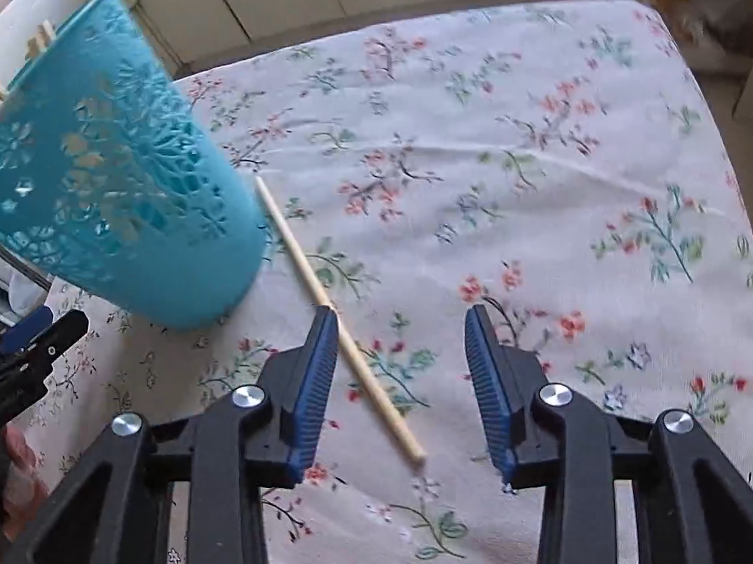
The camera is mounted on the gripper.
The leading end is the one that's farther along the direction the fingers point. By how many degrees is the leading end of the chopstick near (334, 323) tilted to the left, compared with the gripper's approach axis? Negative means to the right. 35
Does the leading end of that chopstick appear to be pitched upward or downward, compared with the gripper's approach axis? Up
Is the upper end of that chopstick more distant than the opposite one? Yep
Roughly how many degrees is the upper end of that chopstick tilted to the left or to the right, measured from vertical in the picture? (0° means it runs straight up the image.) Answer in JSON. {"direction": "left", "degrees": 30}
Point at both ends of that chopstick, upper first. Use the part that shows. (257, 175) and (422, 463)
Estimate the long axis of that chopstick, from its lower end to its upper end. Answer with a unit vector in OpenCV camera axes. (-0.48, -0.70, 0.54)
